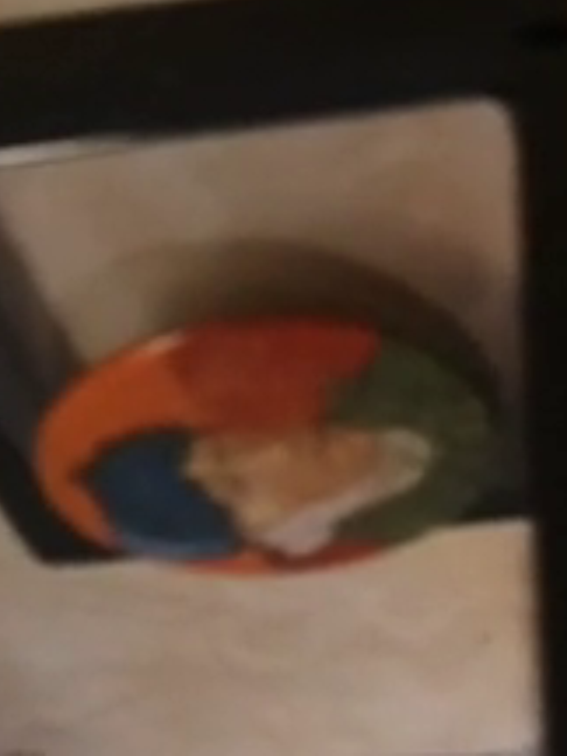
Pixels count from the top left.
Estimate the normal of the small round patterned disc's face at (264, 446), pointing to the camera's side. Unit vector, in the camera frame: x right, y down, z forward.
[0.01, 0.76, -0.65]
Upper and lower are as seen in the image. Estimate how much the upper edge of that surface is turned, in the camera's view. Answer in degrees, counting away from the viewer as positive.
-51
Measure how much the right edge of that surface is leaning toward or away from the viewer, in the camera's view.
1 degree away from the viewer
